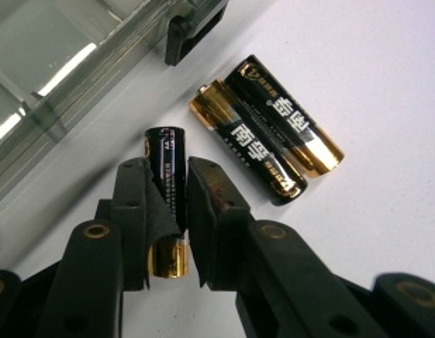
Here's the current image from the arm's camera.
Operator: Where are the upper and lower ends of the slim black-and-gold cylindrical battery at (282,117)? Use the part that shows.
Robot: (236,67) and (331,170)
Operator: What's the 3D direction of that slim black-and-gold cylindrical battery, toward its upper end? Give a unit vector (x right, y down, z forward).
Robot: (-0.66, -0.73, -0.18)
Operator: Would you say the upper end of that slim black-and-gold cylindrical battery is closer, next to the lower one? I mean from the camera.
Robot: Yes
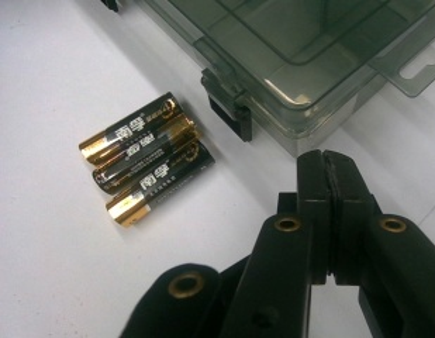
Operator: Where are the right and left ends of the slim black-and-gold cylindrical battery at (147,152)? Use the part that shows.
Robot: (192,121) and (99,186)
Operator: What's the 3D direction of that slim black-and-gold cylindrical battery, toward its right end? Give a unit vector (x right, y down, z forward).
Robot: (0.79, -0.61, -0.01)
